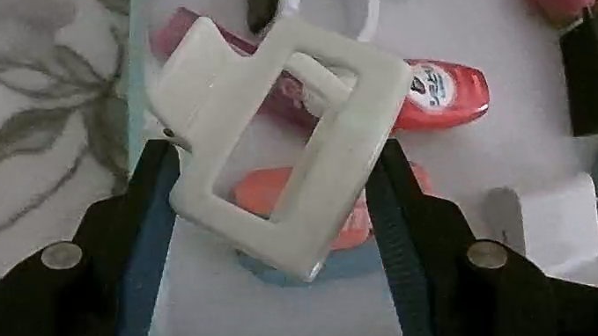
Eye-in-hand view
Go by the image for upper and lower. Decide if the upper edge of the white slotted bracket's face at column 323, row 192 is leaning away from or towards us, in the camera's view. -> away from us
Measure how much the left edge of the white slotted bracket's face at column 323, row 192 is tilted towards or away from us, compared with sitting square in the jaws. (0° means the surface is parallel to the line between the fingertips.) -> away from us by 7 deg
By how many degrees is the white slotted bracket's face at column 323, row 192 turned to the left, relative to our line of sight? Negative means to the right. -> 1
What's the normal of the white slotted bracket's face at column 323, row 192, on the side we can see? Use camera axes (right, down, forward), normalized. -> x=-0.06, y=-0.30, z=-0.95
